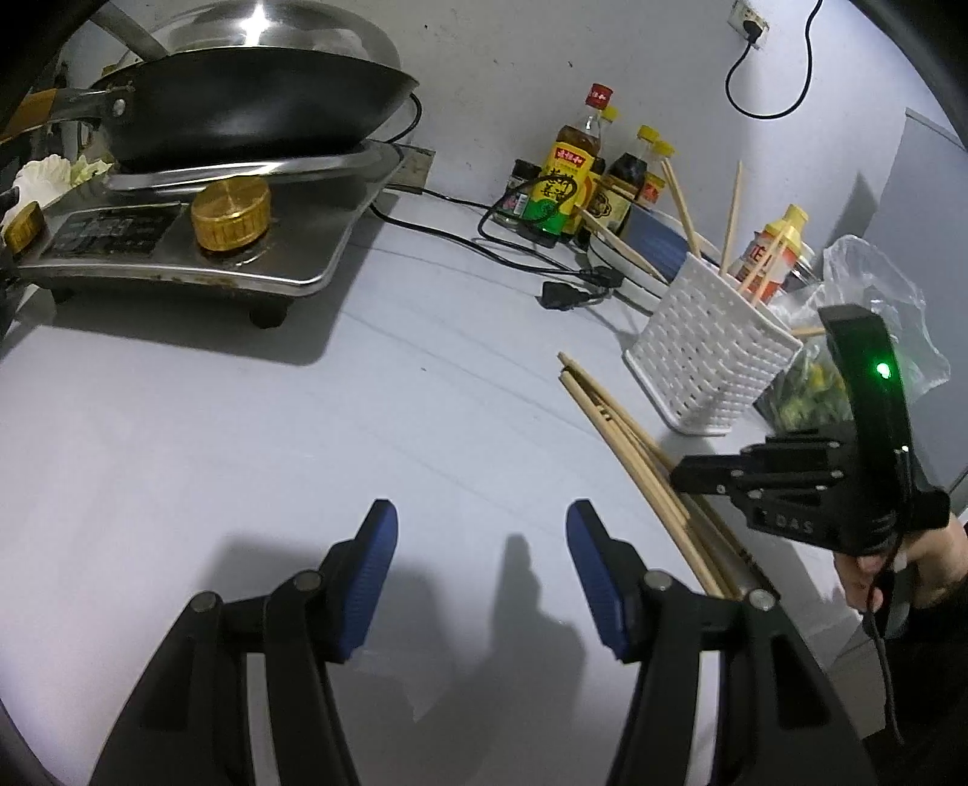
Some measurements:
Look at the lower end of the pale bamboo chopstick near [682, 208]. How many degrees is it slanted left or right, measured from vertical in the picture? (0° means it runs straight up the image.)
Right by 18°.
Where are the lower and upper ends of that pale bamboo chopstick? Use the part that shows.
[697, 259] and [664, 159]
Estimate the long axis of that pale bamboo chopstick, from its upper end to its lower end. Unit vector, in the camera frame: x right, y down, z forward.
x=0.34, y=0.90, z=0.27
